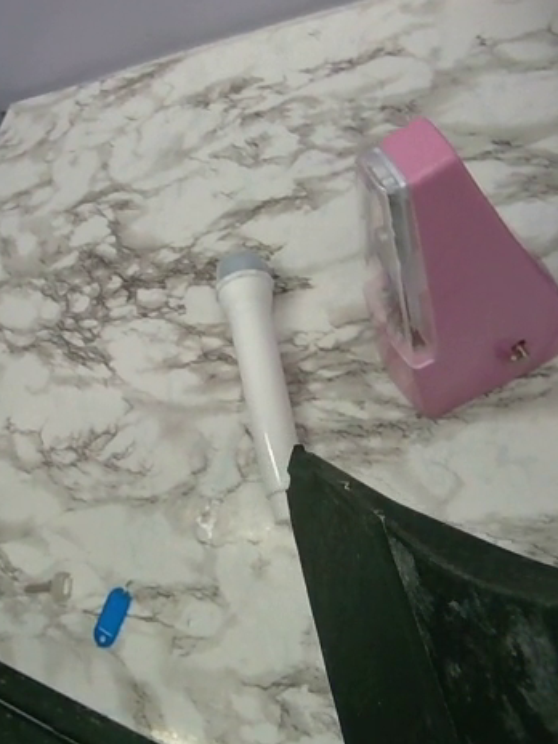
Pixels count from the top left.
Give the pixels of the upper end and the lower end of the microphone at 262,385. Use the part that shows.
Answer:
240,252 and 284,519
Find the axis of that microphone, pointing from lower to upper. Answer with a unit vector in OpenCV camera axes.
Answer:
x=-0.16, y=-0.89, z=0.42
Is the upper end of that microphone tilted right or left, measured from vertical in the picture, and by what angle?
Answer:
left by 9 degrees
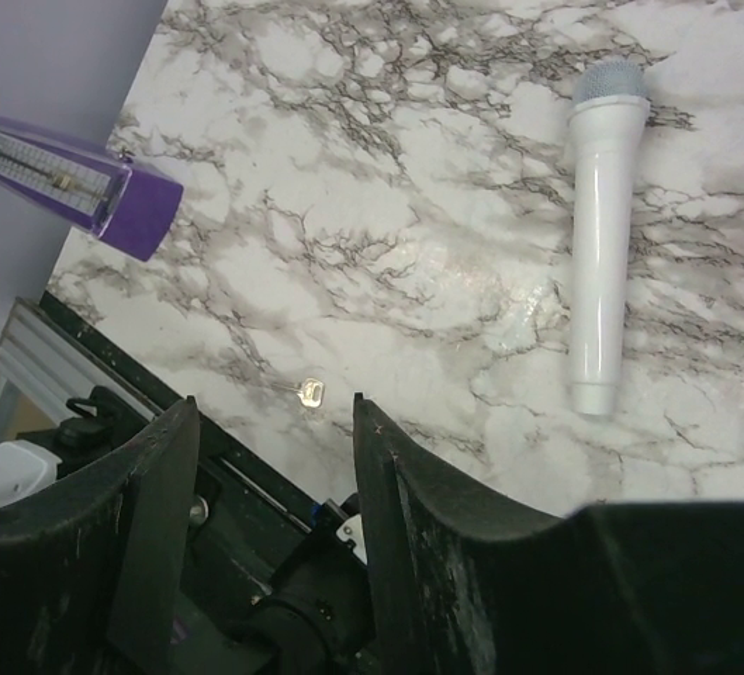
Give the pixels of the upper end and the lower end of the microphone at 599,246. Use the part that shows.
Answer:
606,61 and 593,415
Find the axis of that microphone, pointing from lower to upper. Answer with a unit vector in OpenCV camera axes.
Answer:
x=0.04, y=-1.00, z=0.02
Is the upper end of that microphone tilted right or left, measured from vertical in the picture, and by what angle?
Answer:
right by 2 degrees
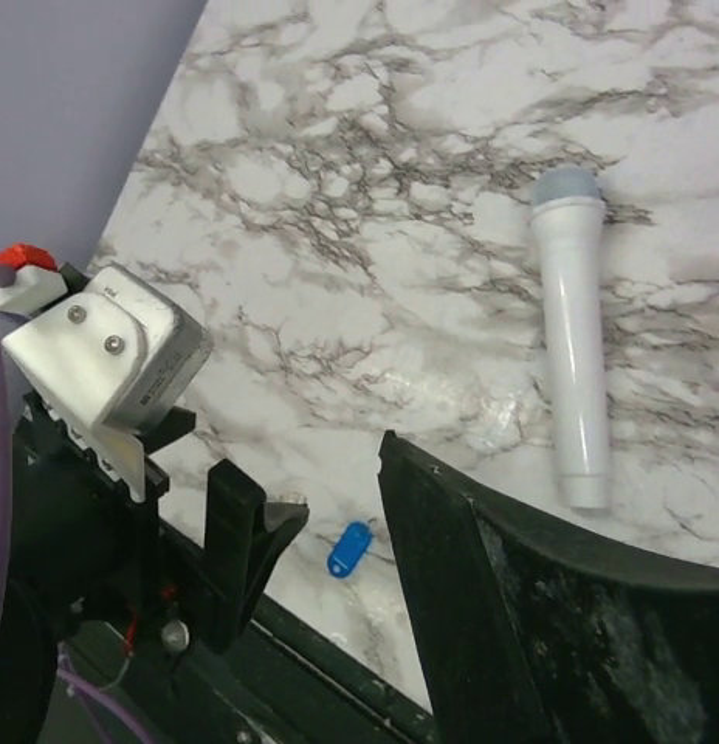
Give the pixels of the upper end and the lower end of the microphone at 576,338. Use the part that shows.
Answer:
566,166 and 584,509
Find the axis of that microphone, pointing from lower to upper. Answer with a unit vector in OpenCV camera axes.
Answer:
x=0.01, y=-0.98, z=0.17
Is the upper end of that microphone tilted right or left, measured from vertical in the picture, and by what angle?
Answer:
left by 3 degrees
